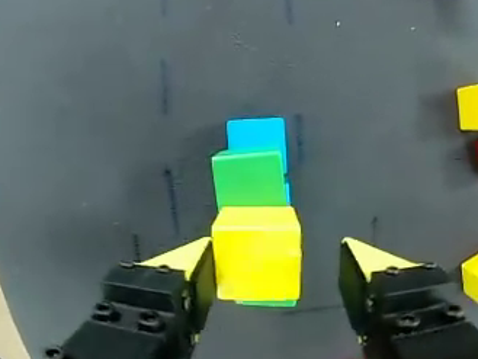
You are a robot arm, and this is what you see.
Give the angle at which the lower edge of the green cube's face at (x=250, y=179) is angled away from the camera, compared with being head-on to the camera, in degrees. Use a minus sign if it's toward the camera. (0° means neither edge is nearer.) 8
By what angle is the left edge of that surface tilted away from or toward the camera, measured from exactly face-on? away from the camera by 4°
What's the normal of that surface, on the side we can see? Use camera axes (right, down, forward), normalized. x=-0.10, y=0.15, z=-0.98
